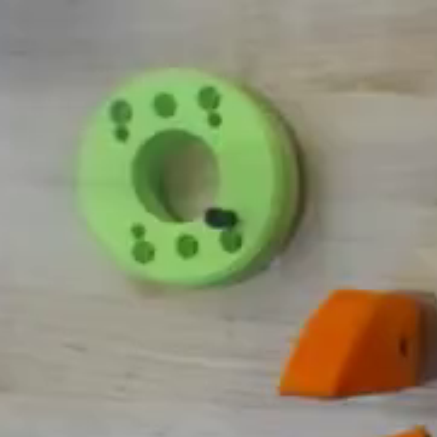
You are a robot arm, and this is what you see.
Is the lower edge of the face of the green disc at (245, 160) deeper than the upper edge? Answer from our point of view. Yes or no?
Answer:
no
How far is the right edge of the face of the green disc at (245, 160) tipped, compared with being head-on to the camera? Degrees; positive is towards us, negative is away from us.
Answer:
28
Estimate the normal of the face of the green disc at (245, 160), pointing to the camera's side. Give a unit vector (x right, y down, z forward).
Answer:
(-0.49, -0.12, -0.87)
